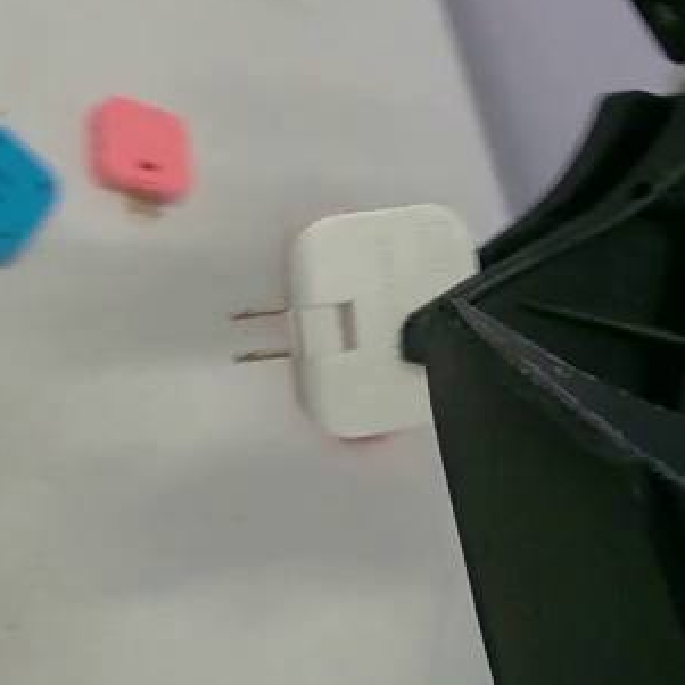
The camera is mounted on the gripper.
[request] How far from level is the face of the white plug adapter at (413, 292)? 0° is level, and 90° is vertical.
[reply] 40 degrees
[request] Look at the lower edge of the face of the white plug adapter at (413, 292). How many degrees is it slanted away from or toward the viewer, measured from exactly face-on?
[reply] 6 degrees away
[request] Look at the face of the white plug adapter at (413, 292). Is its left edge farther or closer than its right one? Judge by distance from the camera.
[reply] Closer
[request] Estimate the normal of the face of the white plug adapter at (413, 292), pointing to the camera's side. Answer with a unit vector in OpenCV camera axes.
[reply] (0.30, 0.16, -0.94)
